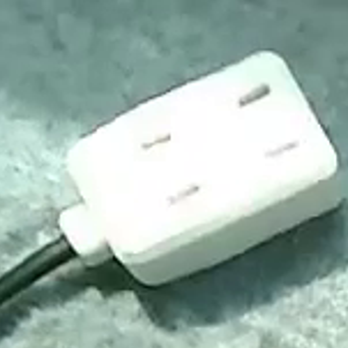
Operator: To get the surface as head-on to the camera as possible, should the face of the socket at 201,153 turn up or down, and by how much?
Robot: turn it down by 24 degrees
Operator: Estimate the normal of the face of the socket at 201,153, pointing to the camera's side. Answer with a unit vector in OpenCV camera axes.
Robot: x=-0.21, y=-0.39, z=-0.90
